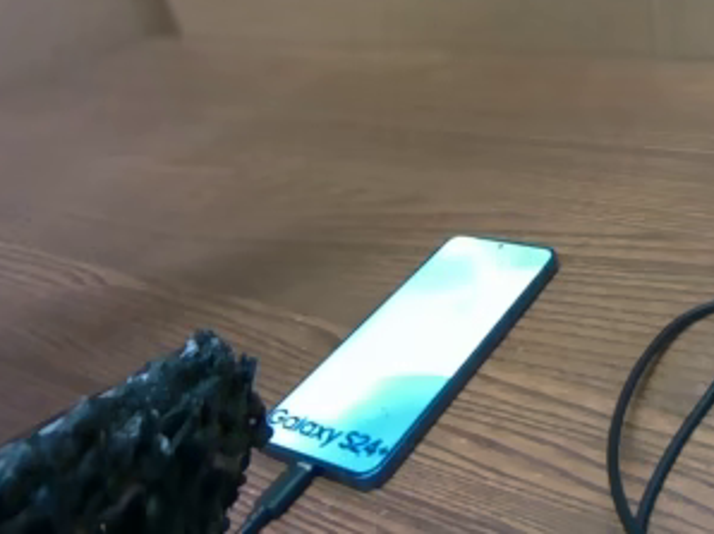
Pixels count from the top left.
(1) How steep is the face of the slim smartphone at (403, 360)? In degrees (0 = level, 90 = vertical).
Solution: 1 degree
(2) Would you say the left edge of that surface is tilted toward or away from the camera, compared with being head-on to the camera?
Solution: away
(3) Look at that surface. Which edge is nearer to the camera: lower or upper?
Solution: lower
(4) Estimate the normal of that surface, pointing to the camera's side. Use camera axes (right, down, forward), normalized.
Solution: (-0.31, -0.80, -0.51)
